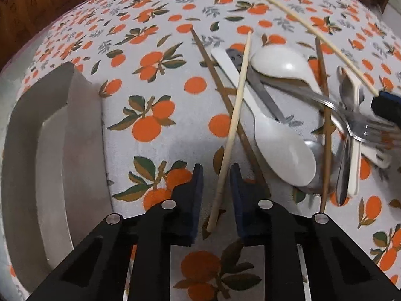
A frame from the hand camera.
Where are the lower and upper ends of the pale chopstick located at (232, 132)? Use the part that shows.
(210, 232) and (250, 31)
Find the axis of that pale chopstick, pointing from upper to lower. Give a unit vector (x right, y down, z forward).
x=-0.24, y=0.94, z=-0.26
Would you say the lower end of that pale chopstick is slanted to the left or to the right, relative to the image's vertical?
Left.
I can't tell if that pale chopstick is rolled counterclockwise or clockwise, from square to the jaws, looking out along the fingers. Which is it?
CW.
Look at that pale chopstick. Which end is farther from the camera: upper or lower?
The upper end.
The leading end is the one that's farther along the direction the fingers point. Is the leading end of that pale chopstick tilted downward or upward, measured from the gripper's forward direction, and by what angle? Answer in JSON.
{"direction": "up", "degrees": 50}
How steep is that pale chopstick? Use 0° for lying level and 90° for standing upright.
2 degrees.
